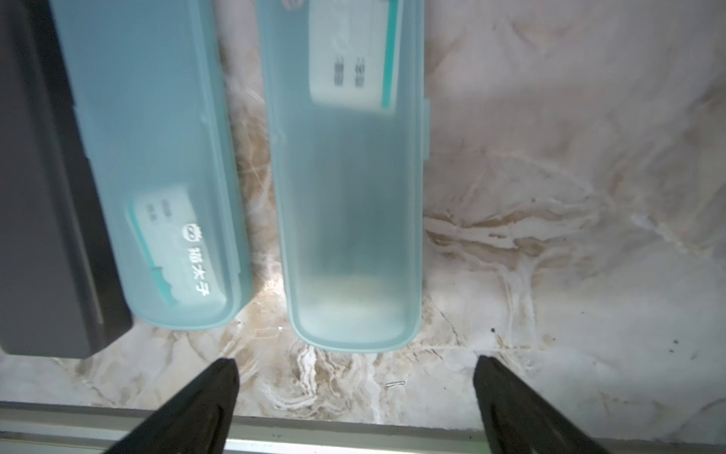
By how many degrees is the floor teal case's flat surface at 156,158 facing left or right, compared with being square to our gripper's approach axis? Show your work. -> Normal (right, down, forward): (-0.08, 0.21, -0.98)
Fingers: (-0.01, -0.45, 0.89)
Result: Left by 6 deg.
